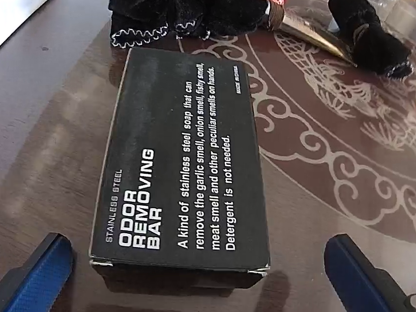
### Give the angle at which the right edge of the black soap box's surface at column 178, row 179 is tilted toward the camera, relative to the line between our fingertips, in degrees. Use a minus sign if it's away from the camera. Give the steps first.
Normal (right, down, forward): (0.21, -0.53, -0.82)
Line between the fingertips: (1.00, 0.01, 0.06)
Result: -9

